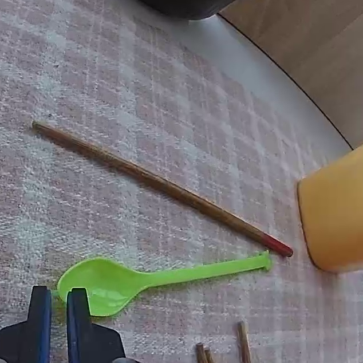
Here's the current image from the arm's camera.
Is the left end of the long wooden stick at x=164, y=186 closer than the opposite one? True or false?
true
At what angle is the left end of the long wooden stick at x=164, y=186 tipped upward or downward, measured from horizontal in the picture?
up by 27°
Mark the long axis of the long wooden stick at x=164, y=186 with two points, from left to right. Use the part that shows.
x=31, y=124 and x=292, y=254
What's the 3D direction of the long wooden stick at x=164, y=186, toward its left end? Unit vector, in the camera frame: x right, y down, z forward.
[-0.71, -0.37, -0.60]
